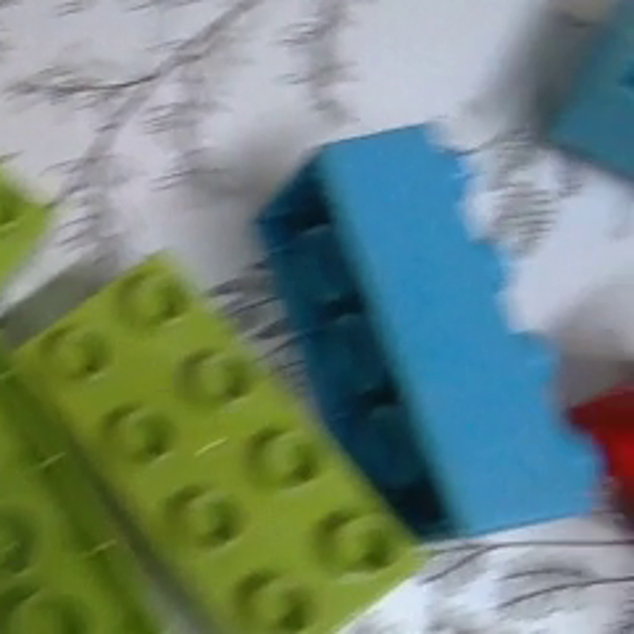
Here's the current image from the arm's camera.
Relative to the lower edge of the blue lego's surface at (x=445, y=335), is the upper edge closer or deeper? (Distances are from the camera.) deeper
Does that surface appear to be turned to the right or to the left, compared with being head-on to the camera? right
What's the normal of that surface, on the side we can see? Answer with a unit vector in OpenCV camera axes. [0.36, -0.29, -0.89]
